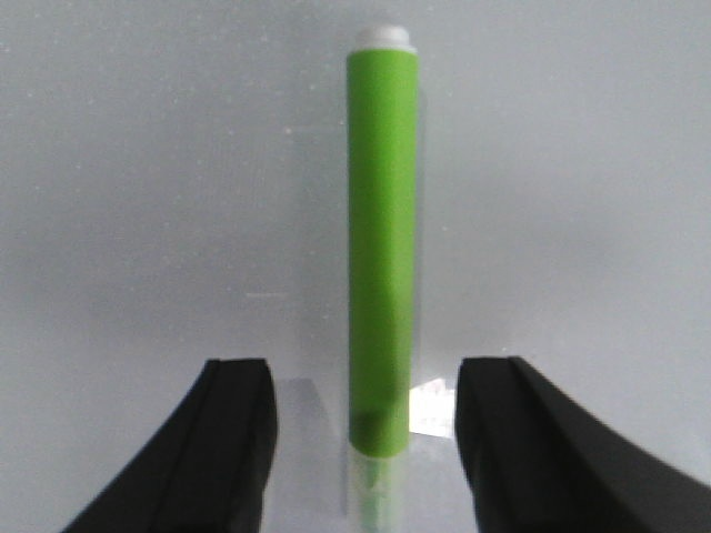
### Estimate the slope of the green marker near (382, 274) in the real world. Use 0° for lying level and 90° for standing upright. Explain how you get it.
Ends: lower (379, 531); upper (385, 26)
Axis, upper to lower (right, down, forward): [0.00, 0.97, 0.23]
Up: [-0.01, 0.19, -0.98]
Result: 3 degrees.

